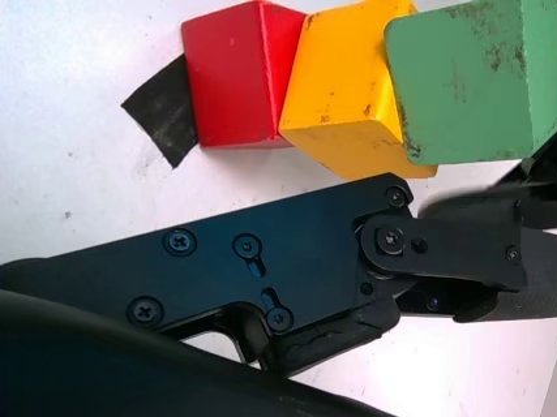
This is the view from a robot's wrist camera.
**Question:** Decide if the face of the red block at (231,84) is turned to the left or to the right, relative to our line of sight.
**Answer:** left

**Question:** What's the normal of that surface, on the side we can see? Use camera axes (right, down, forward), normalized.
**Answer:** [-0.72, 0.12, -0.68]

